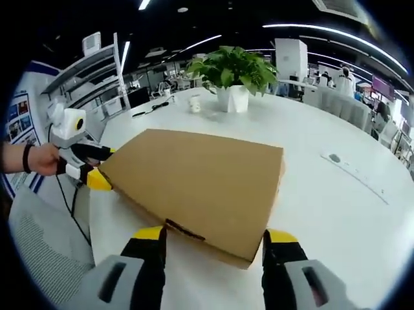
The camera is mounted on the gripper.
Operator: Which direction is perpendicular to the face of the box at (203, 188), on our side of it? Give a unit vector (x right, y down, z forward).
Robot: x=-0.15, y=-0.80, z=-0.58
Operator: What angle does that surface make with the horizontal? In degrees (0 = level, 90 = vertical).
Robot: 1°
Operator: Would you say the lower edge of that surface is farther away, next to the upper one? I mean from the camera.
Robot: nope
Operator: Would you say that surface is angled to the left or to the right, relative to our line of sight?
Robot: left
